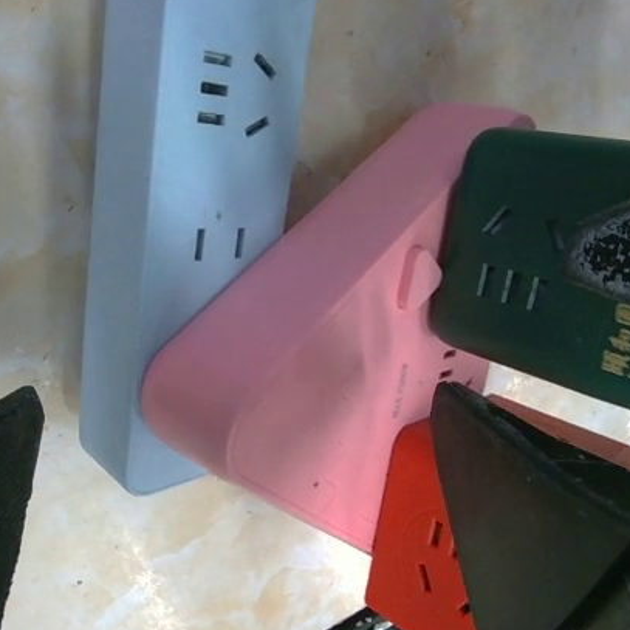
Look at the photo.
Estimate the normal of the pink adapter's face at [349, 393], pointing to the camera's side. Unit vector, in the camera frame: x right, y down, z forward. x=0.71, y=0.25, z=-0.66
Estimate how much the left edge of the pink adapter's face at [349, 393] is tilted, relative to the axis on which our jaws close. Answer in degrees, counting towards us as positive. 39
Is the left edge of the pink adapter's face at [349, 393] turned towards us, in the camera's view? yes
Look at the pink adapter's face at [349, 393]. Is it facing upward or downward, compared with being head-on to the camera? down
